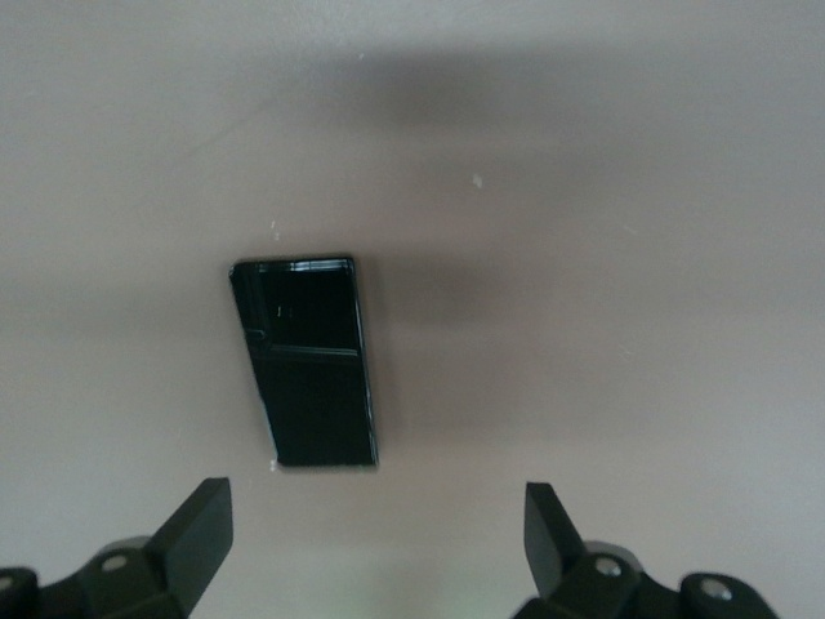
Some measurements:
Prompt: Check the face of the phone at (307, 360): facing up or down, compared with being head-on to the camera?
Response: Down.

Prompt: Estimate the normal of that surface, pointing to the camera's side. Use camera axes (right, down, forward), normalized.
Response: (-0.02, 0.50, -0.86)

